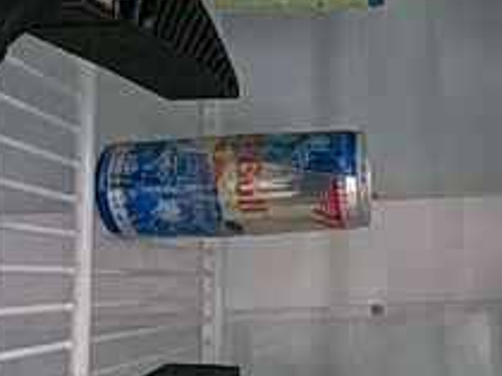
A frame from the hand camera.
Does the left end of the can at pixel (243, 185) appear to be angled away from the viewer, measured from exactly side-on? yes
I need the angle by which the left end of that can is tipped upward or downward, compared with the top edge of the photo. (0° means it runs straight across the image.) down by 3°
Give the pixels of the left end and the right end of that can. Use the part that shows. (97, 194) and (369, 178)
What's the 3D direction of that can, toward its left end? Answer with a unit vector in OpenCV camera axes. (-0.96, 0.07, 0.28)
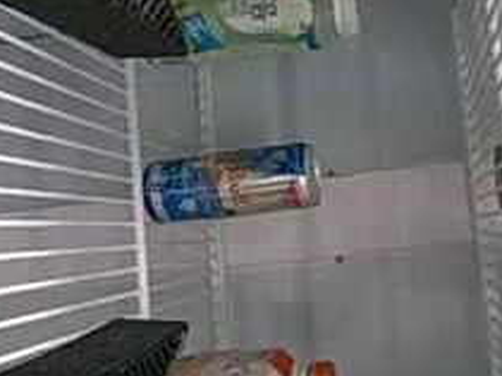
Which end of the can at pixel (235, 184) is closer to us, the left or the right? right
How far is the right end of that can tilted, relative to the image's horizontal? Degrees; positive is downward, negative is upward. -9
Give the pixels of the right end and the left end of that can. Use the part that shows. (319, 170) and (144, 199)
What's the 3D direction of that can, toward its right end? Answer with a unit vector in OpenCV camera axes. (0.95, -0.16, -0.28)
